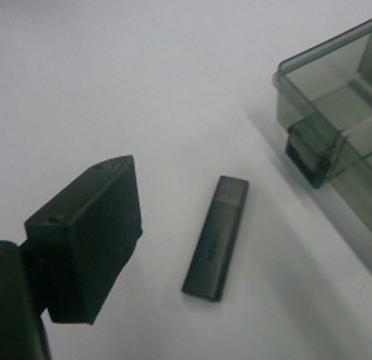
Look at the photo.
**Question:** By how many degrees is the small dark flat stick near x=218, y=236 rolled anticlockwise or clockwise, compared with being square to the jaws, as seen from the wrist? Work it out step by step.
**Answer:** Ends: upper x=235, y=177; lower x=200, y=298
Axis, lower to upper (right, down, forward): (0.31, -0.87, 0.39)
Fingers: (0.16, -0.30, 0.94)
Result: Clockwise by 19 degrees.

